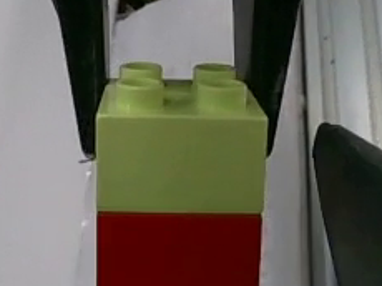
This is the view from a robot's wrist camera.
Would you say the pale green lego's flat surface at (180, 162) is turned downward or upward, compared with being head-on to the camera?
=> downward
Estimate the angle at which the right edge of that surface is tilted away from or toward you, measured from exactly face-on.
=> away from me by 3 deg
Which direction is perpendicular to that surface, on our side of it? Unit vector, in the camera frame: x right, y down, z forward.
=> x=0.06, y=0.26, z=-0.96
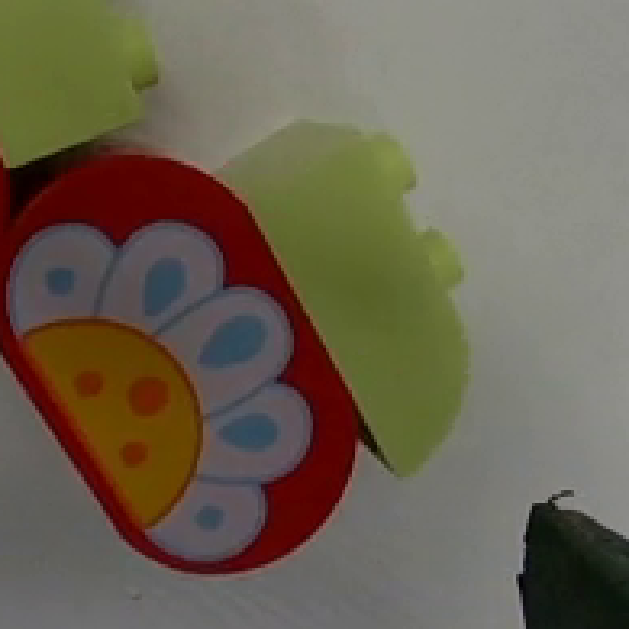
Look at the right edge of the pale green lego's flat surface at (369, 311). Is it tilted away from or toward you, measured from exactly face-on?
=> away from me
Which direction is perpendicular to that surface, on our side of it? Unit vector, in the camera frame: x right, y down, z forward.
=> x=0.35, y=0.16, z=-0.92
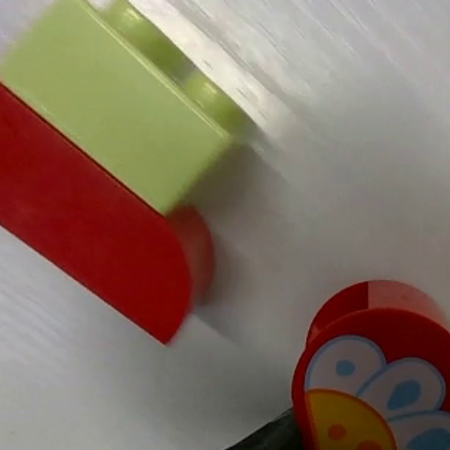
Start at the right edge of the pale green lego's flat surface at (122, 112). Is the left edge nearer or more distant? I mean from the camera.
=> more distant
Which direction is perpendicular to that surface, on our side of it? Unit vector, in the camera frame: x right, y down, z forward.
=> x=-0.14, y=0.11, z=-0.98
